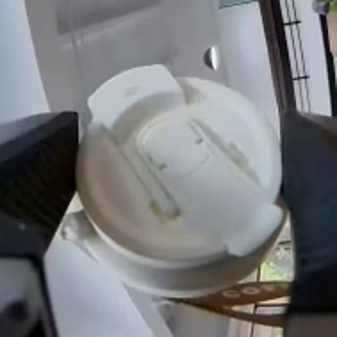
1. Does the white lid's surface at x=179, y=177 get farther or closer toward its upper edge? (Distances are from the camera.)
closer
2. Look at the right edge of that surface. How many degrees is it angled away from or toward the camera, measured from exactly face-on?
2 deg toward
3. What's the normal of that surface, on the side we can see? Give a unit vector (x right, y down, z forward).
x=-0.07, y=0.11, z=-0.99
